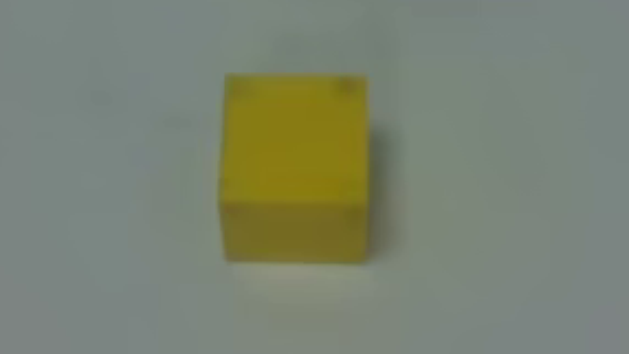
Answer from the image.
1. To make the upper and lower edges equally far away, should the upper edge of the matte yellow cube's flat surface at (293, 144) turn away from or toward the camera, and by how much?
Turn it 28° toward the camera.
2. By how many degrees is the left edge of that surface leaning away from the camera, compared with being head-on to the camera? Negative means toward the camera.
1
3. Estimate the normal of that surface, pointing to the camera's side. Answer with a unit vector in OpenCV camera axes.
[0.00, -0.45, -0.89]
